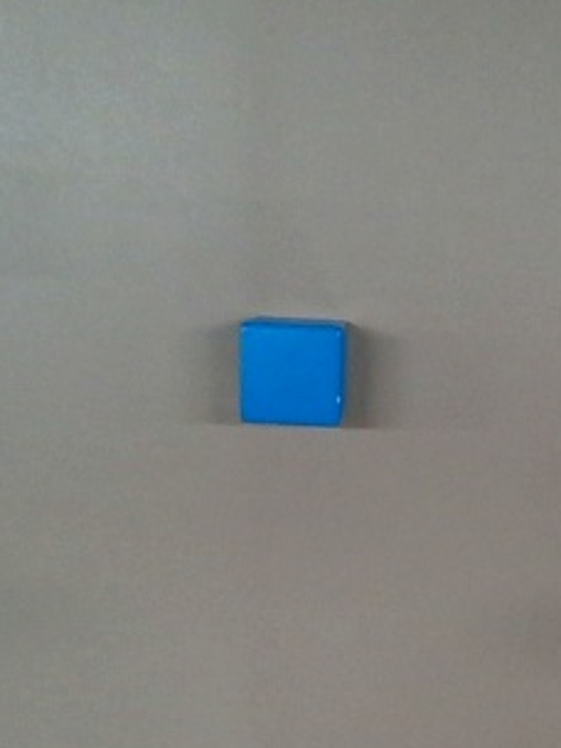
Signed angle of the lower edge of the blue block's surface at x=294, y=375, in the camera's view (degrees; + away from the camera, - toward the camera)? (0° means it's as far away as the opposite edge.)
8
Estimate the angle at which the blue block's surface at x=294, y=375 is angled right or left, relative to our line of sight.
left by 6 degrees
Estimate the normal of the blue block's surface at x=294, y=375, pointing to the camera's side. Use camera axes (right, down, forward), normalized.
x=-0.13, y=0.13, z=-0.98
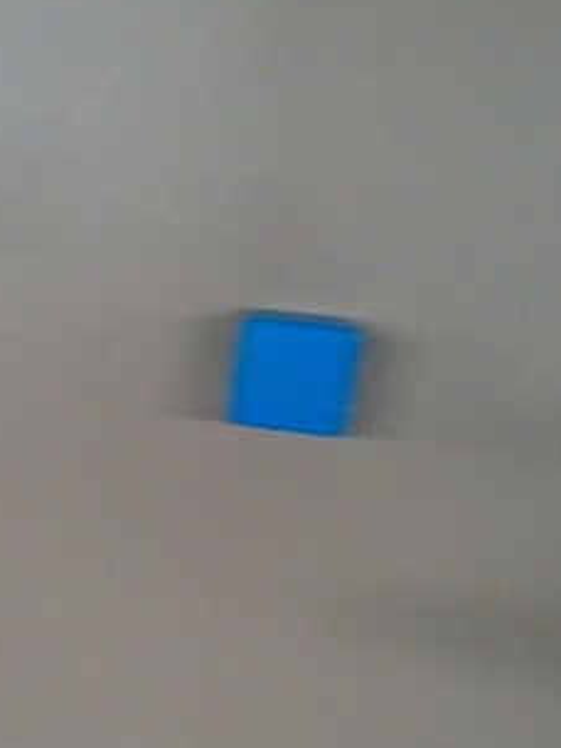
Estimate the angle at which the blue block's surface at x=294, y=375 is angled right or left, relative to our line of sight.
0 degrees
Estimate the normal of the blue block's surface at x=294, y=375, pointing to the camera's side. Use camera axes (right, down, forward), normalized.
x=-0.02, y=0.18, z=-0.98
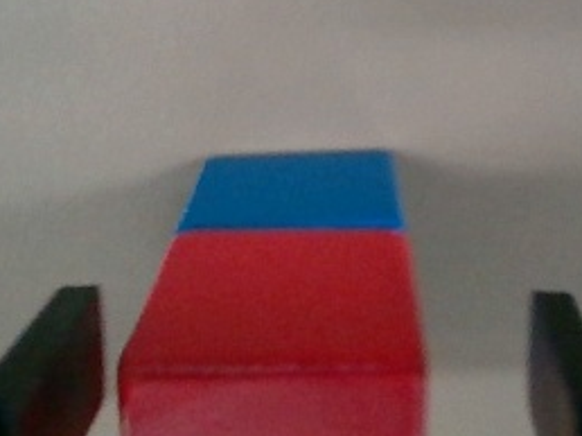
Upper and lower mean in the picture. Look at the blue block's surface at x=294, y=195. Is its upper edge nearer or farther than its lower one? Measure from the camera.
farther
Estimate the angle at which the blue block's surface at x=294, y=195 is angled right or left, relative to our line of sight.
left by 5 degrees
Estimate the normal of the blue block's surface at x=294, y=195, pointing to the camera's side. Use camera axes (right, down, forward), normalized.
x=-0.04, y=-0.91, z=-0.42
